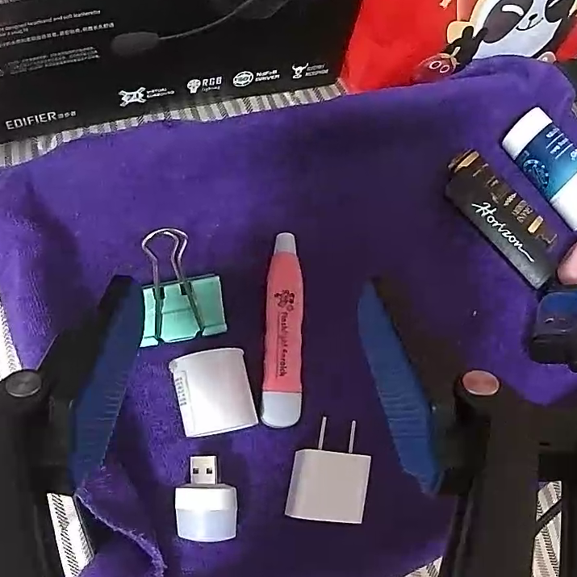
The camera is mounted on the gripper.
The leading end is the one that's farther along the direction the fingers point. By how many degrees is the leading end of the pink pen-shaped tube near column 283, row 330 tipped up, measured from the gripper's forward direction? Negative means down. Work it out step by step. Ends: upper column 286, row 232; lower column 279, row 427
Axis, lower to upper (right, down, forward): x=0.02, y=-0.93, z=0.37
Fingers: x=-0.08, y=-0.50, z=0.86
Result: 38
